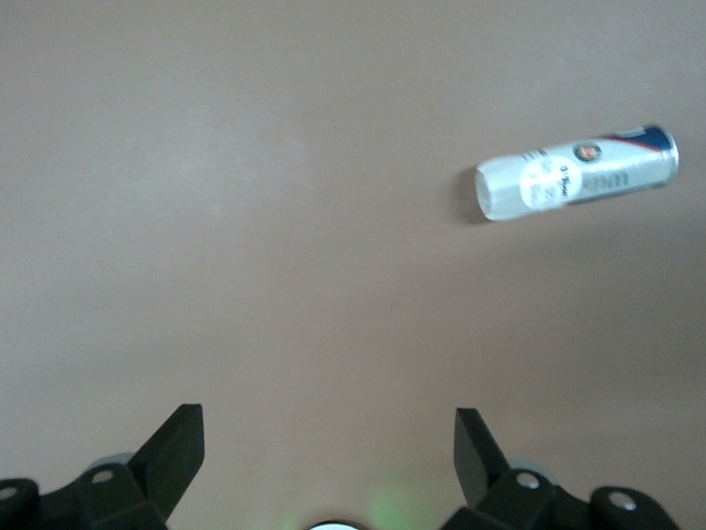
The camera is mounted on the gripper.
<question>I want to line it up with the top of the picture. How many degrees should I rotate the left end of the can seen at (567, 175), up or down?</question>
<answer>turn it up by 13 degrees</answer>
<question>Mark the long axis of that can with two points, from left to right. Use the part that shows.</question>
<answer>(477, 195) and (677, 150)</answer>
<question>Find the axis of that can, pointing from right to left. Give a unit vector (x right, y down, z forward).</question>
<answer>[-0.97, 0.22, 0.06]</answer>
